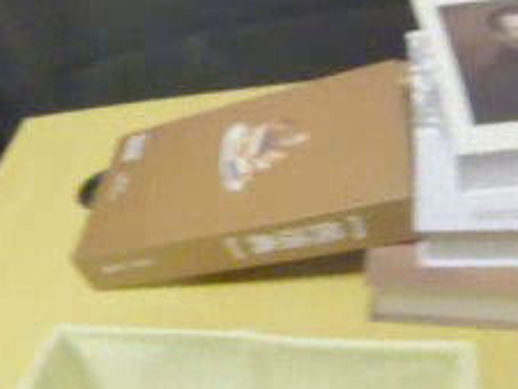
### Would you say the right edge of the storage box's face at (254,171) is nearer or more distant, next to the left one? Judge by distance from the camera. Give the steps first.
Normal (right, down, forward): [-0.39, -0.72, -0.57]
Result: nearer

